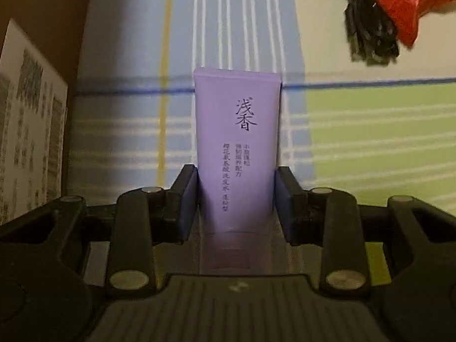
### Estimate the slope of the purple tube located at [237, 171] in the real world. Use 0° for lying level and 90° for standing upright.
30°

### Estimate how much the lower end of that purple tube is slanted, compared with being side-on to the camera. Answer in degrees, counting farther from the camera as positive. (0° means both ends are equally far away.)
19

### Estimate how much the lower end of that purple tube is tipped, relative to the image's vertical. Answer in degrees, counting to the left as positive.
2

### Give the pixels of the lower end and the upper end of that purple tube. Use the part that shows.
[234, 275] and [240, 67]

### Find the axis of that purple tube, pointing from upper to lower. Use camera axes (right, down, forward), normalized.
[-0.02, 0.95, 0.31]

